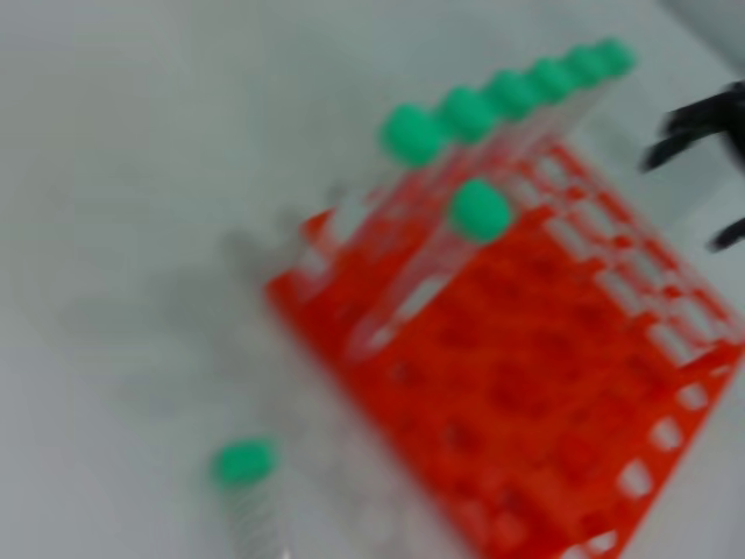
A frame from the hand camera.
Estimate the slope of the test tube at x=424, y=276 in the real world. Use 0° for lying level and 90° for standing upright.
88 degrees
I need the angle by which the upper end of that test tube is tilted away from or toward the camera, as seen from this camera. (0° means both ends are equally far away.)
Toward by 44 degrees
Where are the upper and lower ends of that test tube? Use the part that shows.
x=499, y=191 and x=350, y=359
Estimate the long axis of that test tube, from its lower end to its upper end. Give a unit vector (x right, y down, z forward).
(0.43, -0.55, -0.72)
